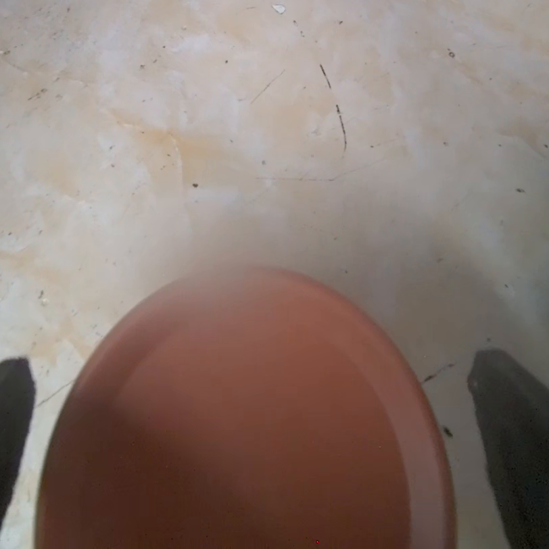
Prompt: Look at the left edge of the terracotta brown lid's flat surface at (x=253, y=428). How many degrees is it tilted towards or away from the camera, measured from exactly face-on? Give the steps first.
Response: Normal (right, down, forward): [0.08, -0.06, -0.99]
Result: 2 deg towards

